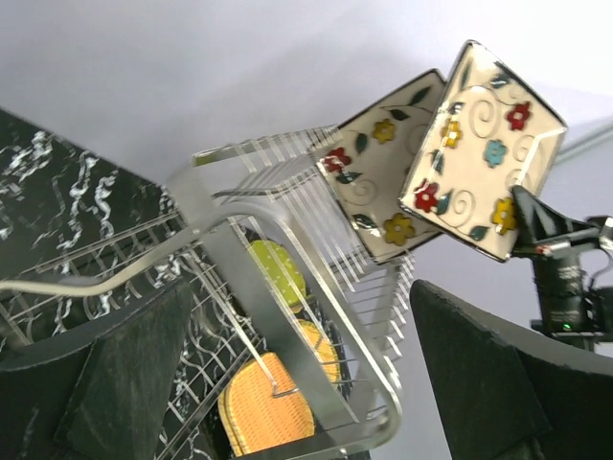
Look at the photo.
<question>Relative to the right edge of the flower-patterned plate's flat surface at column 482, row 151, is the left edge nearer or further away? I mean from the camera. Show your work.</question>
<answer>Normal (right, down, forward): [0.37, 0.09, -0.93]
Result: nearer</answer>
